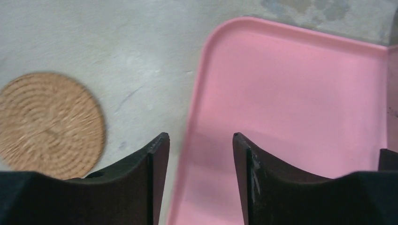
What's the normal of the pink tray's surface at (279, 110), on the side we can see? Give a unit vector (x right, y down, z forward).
x=-0.04, y=0.13, z=-0.99

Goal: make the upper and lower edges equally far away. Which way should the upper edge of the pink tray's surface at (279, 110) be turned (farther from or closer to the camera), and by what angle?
Turn it farther from the camera by 7 deg

